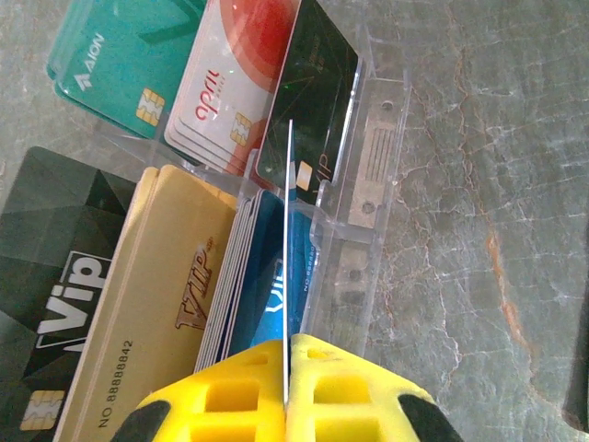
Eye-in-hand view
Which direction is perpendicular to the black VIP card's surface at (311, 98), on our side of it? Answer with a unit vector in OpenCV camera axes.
(0.72, 0.04, -0.69)
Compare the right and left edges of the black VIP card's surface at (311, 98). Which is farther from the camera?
Right.
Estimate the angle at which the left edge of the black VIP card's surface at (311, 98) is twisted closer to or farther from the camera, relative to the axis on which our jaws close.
47 degrees closer.
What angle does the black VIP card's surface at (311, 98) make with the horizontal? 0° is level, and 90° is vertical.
57 degrees.
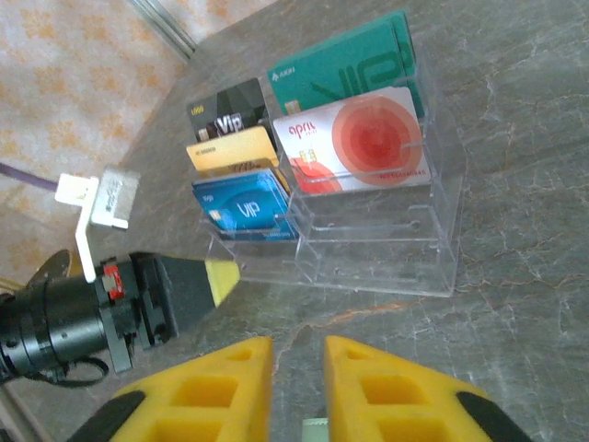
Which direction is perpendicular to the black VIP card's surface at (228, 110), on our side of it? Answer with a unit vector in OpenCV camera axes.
(-0.58, 0.34, -0.74)
